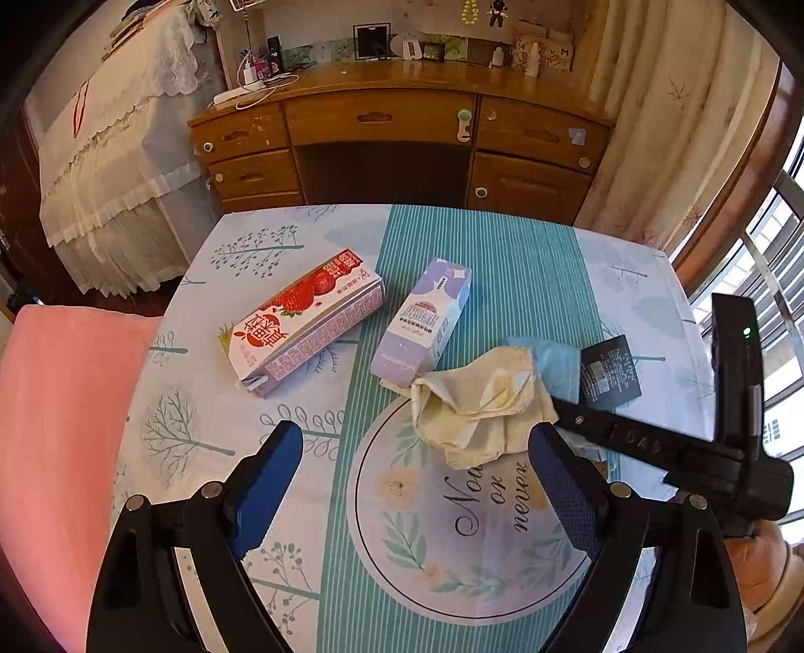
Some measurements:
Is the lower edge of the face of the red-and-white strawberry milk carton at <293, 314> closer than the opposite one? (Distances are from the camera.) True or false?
True
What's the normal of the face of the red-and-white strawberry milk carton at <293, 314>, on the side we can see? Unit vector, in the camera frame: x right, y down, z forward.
[-0.03, -0.49, -0.87]
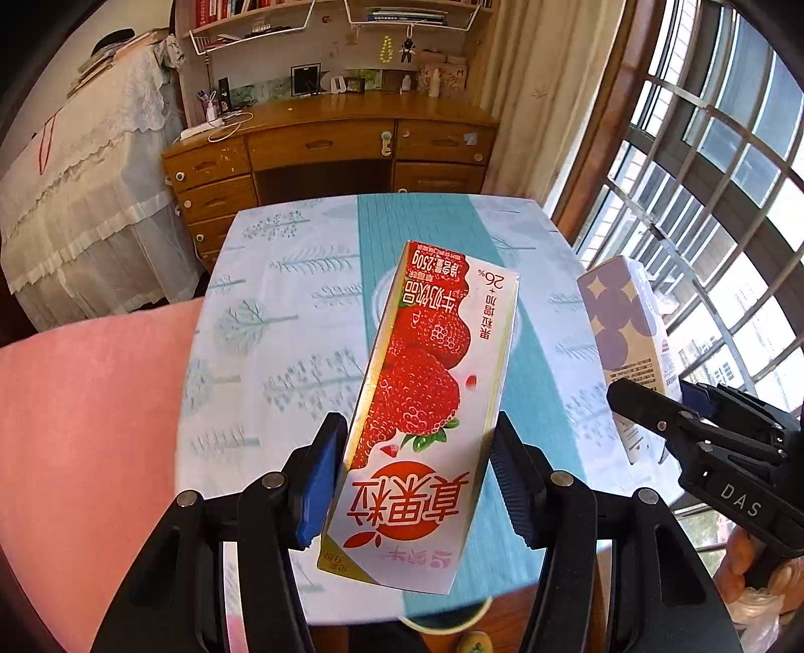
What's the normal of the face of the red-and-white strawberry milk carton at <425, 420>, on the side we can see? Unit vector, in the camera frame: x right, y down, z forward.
[0.07, -0.33, -0.94]
